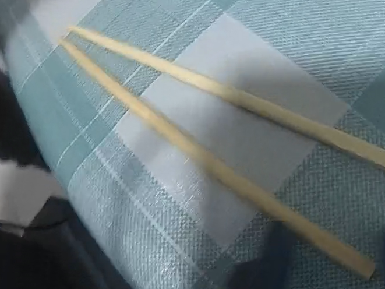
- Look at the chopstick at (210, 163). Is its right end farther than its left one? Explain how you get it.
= Ends: right (373, 271); left (60, 40)
Axis, left to right (right, down, forward): [0.74, 0.53, -0.42]
Result: Nope.
